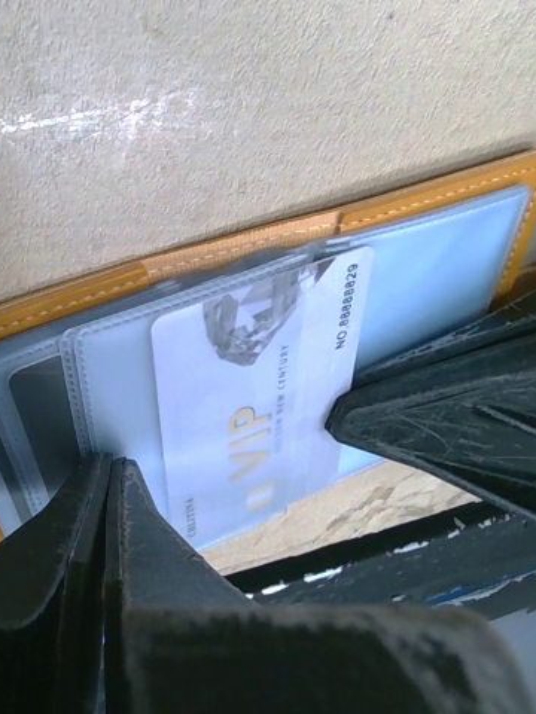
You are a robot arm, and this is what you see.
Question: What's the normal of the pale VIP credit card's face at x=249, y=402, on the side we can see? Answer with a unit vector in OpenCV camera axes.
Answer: (0.50, 0.57, -0.65)

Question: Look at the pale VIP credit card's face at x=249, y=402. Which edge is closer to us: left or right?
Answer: the left edge

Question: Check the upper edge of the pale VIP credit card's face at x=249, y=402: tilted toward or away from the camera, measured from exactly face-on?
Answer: toward the camera

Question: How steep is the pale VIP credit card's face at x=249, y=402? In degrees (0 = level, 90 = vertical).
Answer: 2°

